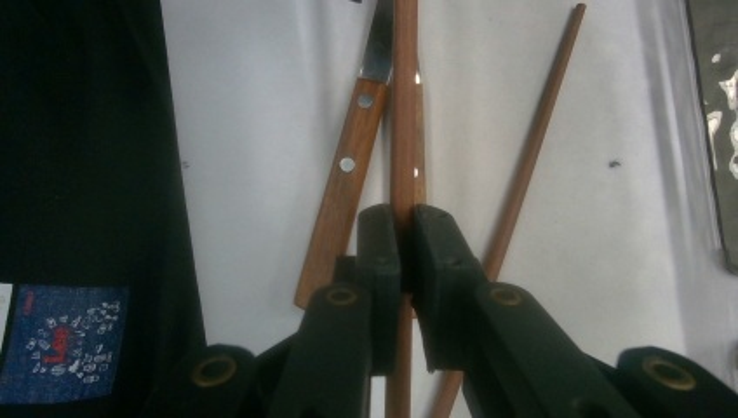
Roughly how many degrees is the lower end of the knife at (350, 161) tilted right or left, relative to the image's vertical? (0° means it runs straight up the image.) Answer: 15 degrees left
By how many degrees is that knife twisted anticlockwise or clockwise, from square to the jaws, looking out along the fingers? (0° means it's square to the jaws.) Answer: 16 degrees clockwise
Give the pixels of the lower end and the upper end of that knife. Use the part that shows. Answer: (310, 309) and (394, 1)
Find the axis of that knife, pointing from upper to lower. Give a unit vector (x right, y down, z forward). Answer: x=-0.26, y=0.96, z=-0.03
